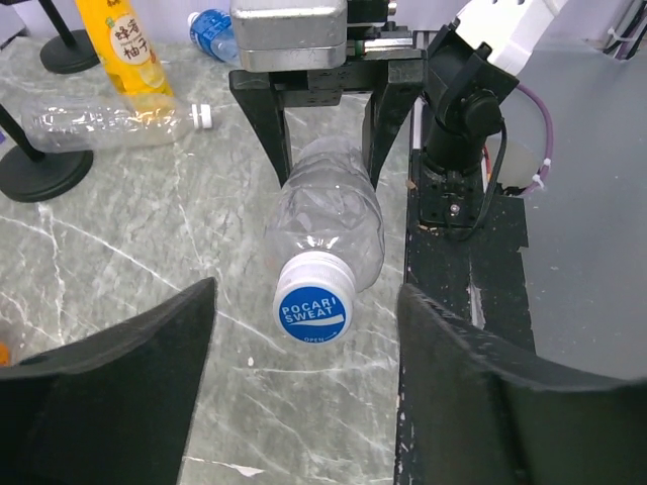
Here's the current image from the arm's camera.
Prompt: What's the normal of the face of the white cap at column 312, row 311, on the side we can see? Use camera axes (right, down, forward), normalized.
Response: [-0.11, 0.44, -0.89]

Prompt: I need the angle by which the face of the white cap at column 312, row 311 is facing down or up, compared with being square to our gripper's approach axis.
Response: up by 24 deg

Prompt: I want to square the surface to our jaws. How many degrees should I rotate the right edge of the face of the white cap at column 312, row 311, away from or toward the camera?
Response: turn it away from the camera by 6 deg

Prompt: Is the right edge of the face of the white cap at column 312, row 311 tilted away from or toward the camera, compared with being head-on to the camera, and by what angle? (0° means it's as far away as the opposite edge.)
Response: toward the camera by 9 deg

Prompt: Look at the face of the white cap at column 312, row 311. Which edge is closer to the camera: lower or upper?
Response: the upper edge

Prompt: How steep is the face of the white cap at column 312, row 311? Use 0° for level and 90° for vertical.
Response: 59 deg

